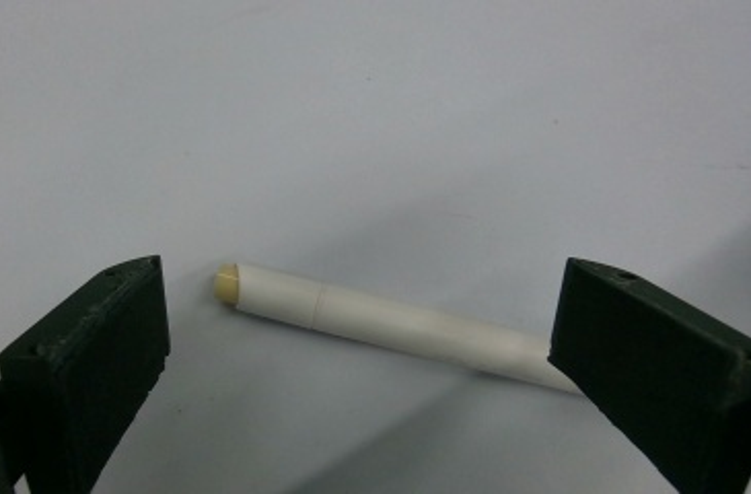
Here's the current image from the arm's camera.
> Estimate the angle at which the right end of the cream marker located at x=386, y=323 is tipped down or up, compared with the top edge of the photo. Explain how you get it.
Ends: right x=582, y=372; left x=214, y=280
Result: 14 degrees down
